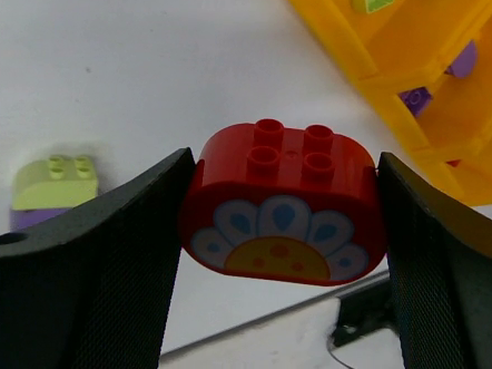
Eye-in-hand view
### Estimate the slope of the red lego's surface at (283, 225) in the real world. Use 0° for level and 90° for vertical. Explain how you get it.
Normal (right, down, forward): (-0.14, 0.63, -0.76)
Up: (0.43, 0.47, -0.77)
Result: 35 degrees

